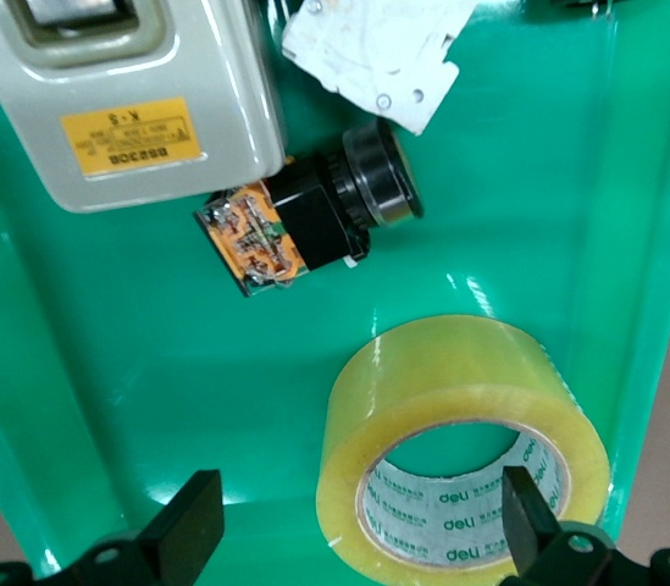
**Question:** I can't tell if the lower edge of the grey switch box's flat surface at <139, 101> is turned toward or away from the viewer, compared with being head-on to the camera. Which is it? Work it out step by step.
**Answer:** Normal (right, down, forward): [0.04, 0.47, -0.88]
Result: away

